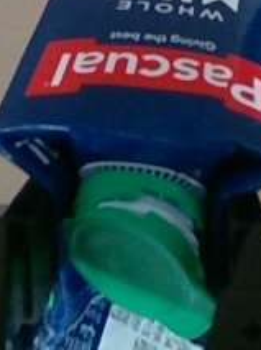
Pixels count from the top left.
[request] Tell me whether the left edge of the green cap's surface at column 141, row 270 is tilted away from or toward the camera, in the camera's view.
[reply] away from the camera
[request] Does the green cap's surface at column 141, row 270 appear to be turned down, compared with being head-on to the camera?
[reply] yes
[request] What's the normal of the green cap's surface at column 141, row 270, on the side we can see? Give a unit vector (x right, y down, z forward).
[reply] (-0.36, 0.63, -0.69)
